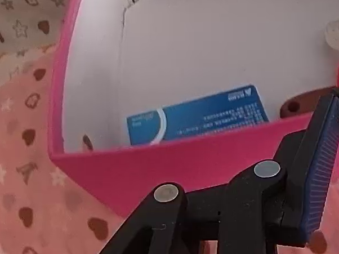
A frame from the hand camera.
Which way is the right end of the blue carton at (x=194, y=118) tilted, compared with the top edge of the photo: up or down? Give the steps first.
Ends: right (x=263, y=101); left (x=127, y=132)
Result: up
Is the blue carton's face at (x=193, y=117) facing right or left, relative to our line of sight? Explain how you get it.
Normal (right, down, forward): (-0.25, -0.46, -0.85)
Result: left
